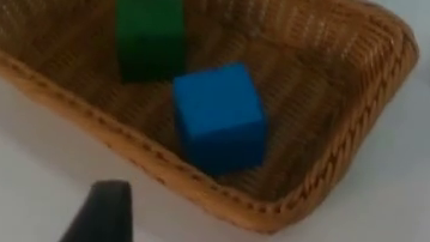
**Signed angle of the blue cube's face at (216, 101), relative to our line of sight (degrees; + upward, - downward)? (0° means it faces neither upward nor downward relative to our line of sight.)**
38

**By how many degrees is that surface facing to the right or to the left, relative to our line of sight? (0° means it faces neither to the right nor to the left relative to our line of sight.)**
0°.

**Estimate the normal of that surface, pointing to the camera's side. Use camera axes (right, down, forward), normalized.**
(-0.01, -0.60, -0.80)

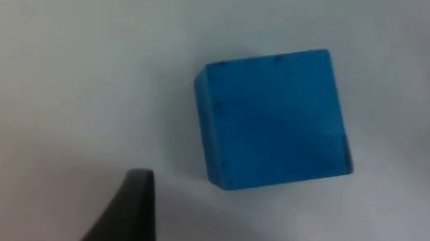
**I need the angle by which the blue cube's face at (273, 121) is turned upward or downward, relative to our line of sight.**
Up by 6°.

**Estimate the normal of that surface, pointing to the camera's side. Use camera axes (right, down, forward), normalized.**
(0.09, -0.10, -0.99)

